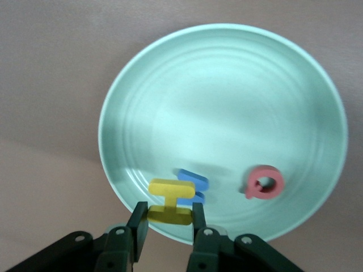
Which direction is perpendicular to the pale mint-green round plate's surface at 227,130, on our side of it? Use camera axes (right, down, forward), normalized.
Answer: x=-0.12, y=0.35, z=-0.93
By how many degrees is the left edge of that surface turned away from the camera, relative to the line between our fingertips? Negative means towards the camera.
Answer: 7
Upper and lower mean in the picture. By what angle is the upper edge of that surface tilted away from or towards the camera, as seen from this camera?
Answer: 19 degrees towards
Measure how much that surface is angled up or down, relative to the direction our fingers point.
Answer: 16 degrees down
